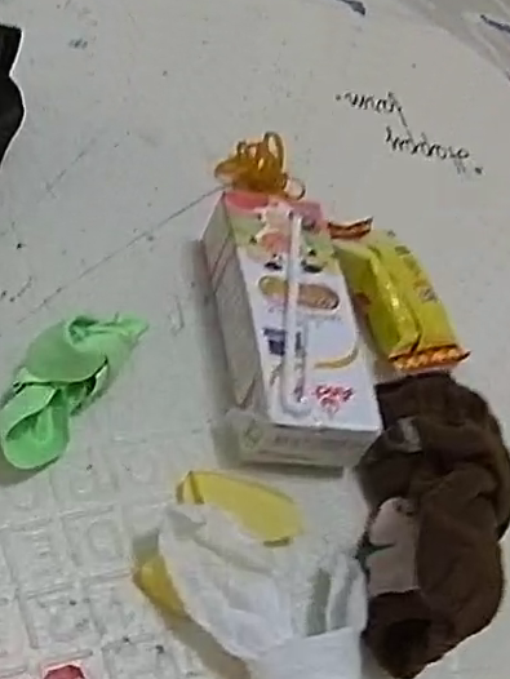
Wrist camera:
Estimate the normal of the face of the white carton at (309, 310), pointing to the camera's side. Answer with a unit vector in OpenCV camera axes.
[0.33, -0.54, -0.77]

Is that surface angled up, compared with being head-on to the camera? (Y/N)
Y

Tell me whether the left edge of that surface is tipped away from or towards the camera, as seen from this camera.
Towards the camera.

